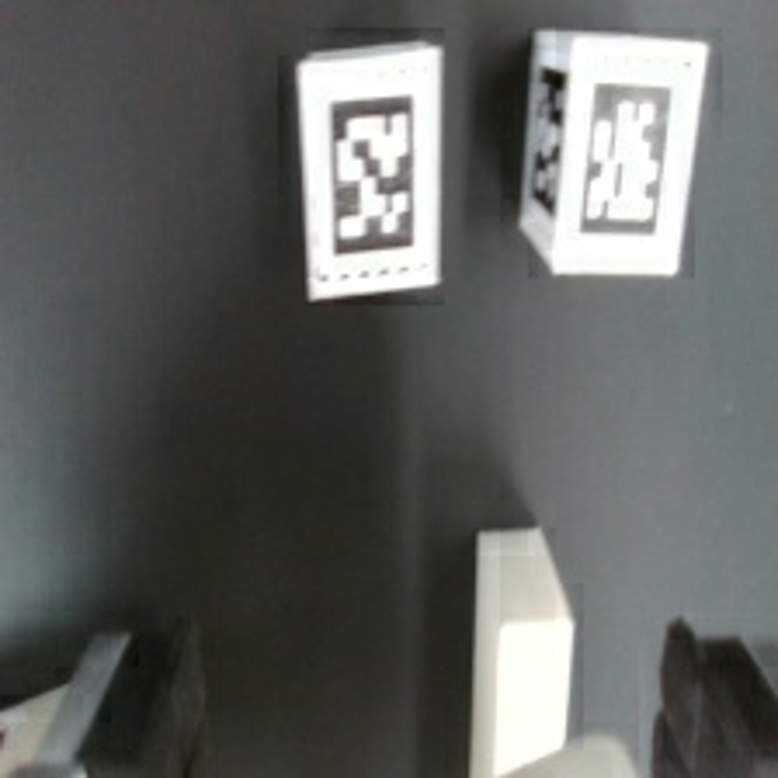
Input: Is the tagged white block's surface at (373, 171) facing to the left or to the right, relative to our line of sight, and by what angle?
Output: right by 2°
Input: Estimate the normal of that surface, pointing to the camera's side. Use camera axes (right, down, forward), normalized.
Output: x=0.06, y=0.34, z=-0.94
